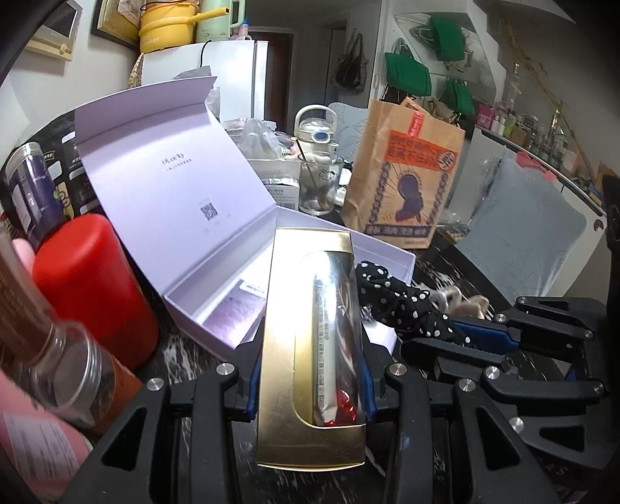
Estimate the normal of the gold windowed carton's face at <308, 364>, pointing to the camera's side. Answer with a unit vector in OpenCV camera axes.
[0.09, -0.60, -0.79]
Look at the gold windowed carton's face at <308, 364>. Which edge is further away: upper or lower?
Upper
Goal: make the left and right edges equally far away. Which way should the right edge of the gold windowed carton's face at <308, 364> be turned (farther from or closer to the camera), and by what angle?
Turn it 5° closer to the camera
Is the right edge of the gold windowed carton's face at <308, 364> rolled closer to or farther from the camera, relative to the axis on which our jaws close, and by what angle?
4° farther
